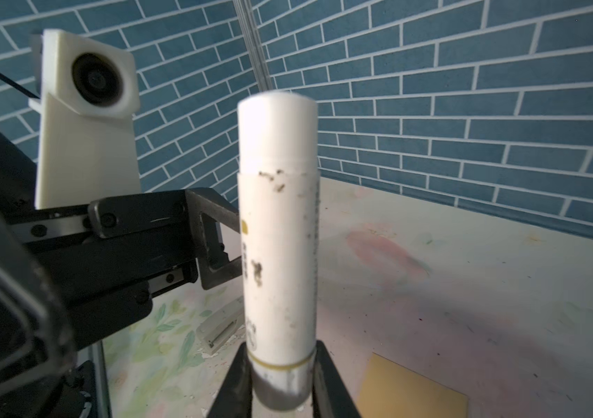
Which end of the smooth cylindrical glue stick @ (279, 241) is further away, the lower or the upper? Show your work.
Ends: lower (283, 410); upper (276, 91)
Axis, upper to lower (right, down, forward): x=0.01, y=0.99, z=0.17
Result: lower
